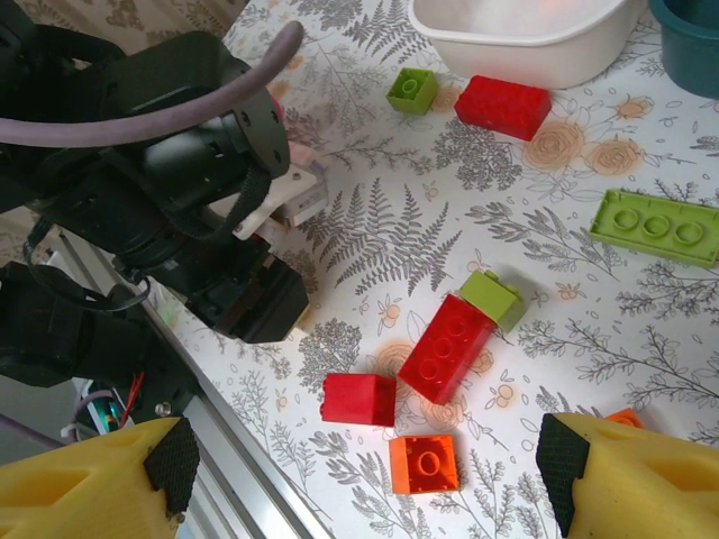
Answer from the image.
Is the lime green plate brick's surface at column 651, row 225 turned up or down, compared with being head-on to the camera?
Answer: up
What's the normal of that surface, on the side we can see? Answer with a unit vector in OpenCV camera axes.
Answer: (-0.51, -0.30, -0.81)
